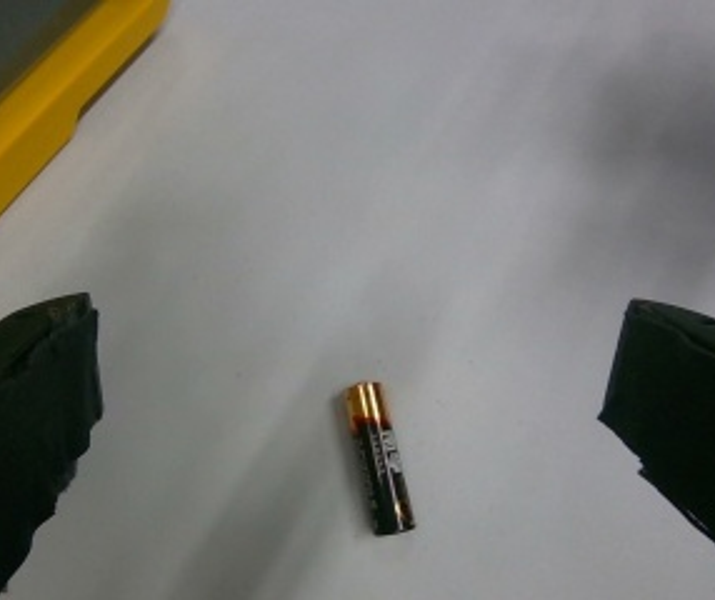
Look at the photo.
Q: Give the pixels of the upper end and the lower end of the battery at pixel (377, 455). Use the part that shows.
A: (358, 383) and (398, 533)
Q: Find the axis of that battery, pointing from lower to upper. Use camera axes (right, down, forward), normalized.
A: (-0.26, -0.91, 0.31)
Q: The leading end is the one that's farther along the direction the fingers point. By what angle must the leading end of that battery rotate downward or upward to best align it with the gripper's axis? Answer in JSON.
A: {"turn": "down", "degrees": 51}
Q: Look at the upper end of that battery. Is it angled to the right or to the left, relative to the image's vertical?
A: Left.
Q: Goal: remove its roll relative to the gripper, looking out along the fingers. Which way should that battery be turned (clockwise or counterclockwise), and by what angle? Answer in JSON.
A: {"turn": "CW", "degrees": 17}
